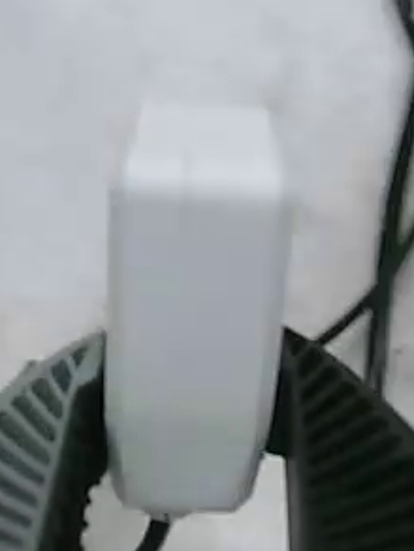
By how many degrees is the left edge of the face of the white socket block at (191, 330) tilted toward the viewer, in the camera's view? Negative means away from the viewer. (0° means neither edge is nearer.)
-3
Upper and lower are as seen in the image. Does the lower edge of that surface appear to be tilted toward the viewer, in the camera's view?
nope
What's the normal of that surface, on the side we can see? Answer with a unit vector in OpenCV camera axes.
[-0.02, 0.42, -0.91]
